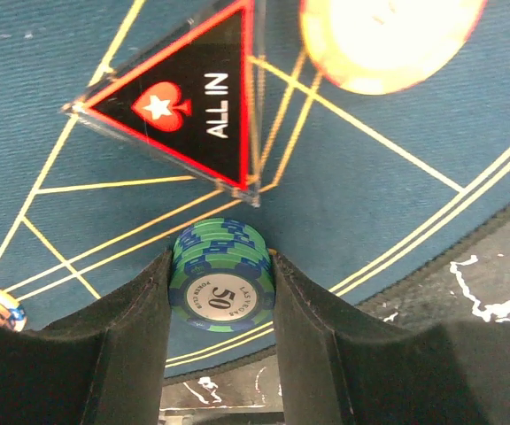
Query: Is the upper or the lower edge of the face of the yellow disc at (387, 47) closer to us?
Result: upper
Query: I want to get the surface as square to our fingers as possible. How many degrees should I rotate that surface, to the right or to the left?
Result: turn it right by 1 degree
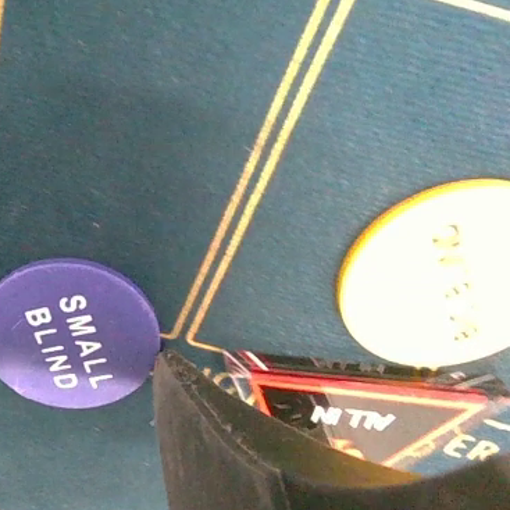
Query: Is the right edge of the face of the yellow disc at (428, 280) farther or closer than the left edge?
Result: farther
